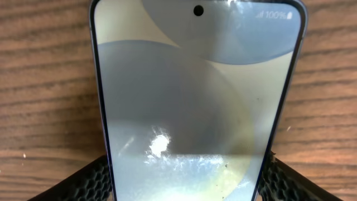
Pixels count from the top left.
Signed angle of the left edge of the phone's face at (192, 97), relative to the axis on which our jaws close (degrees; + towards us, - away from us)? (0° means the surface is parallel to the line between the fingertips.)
-1
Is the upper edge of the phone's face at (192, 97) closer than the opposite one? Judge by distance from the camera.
yes
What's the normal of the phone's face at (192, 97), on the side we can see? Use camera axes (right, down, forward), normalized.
x=-0.01, y=0.37, z=-0.93
